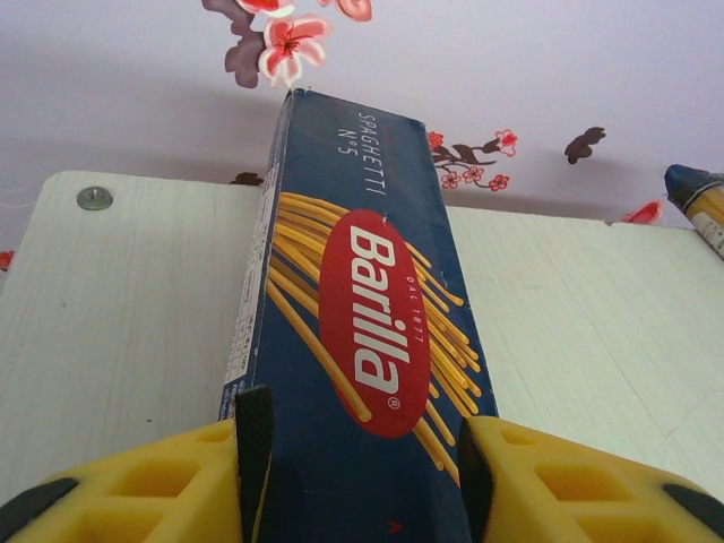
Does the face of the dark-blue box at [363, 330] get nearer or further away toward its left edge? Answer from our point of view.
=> Nearer.
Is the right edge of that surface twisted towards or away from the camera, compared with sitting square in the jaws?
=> Away.
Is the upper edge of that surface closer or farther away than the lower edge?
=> Farther away.
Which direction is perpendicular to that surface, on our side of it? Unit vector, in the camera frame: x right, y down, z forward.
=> x=0.30, y=-0.64, z=-0.71
